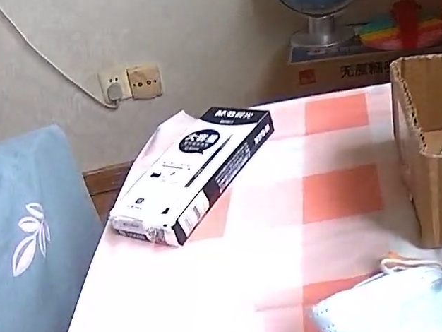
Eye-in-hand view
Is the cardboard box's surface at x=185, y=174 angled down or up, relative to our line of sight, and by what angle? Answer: 57 degrees up
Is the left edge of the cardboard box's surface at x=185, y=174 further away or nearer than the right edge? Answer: Further away
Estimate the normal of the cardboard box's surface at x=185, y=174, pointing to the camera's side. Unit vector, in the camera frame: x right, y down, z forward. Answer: x=-0.24, y=-0.81, z=-0.53
